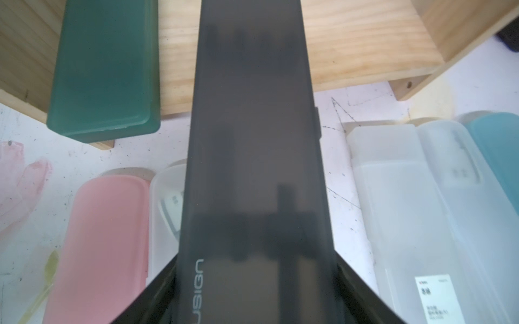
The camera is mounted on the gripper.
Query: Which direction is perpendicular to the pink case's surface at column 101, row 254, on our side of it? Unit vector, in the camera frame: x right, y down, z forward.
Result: x=0.06, y=-0.29, z=-0.96
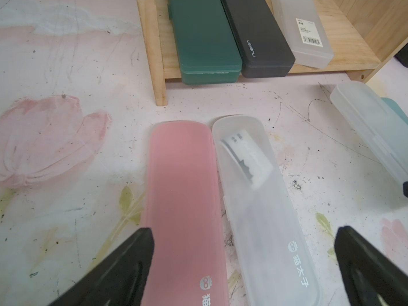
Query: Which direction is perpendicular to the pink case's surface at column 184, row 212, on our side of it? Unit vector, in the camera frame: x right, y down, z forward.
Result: x=0.08, y=-0.43, z=-0.90
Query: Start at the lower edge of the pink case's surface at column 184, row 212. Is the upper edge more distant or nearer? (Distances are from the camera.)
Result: more distant
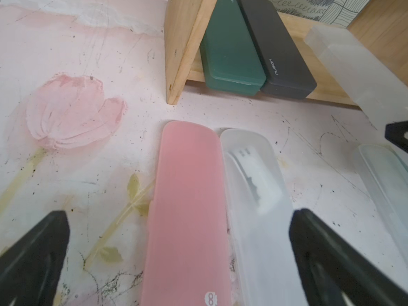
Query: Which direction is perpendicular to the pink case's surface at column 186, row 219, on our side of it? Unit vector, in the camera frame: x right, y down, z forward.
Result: x=0.35, y=-0.48, z=-0.81
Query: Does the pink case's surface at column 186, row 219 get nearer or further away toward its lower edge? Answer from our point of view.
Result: nearer
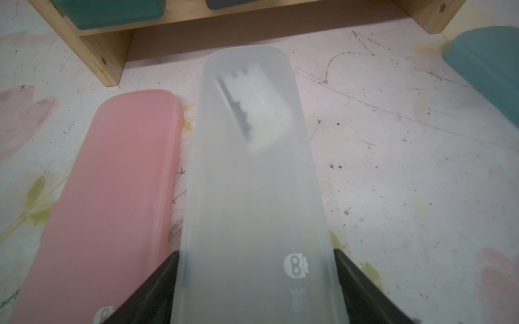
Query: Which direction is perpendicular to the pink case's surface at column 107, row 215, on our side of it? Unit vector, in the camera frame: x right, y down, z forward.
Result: x=0.02, y=-0.47, z=-0.88
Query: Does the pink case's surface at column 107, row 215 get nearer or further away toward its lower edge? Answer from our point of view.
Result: nearer
